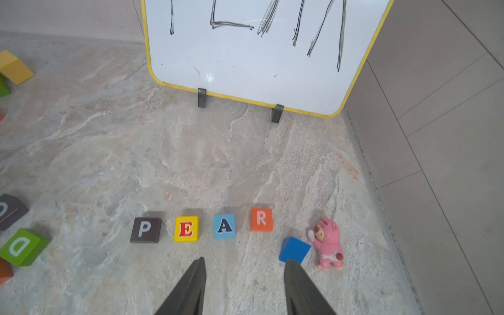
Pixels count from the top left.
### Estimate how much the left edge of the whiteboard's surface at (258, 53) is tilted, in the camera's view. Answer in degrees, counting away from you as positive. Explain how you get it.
Normal (right, down, forward): x=0.03, y=0.57, z=-0.82
Result: -4

